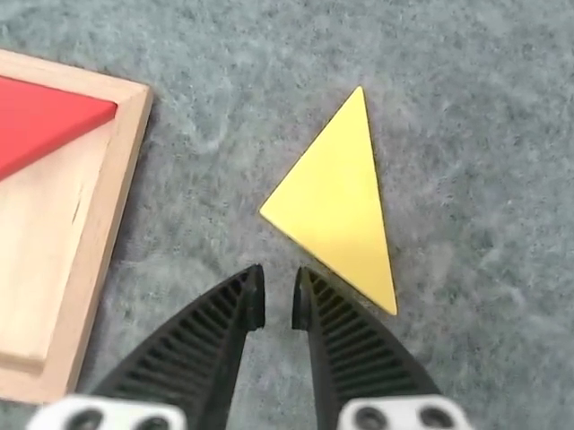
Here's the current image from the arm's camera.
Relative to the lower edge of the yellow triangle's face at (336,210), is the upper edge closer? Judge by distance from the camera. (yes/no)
No
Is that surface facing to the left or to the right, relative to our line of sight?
To the right
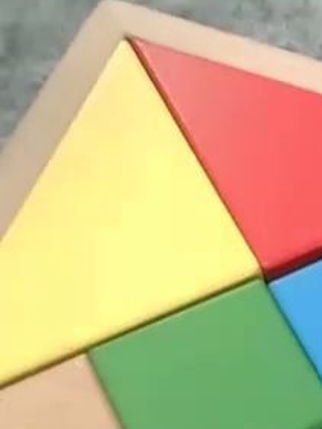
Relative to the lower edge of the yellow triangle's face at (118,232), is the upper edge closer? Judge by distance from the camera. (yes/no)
No
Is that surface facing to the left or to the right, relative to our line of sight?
To the left
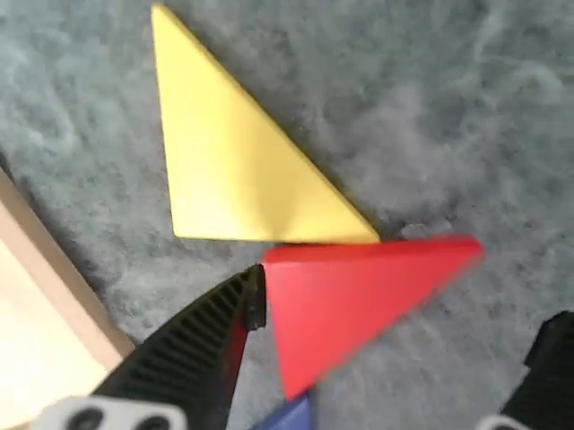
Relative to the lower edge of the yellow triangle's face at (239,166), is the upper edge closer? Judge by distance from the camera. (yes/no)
Yes
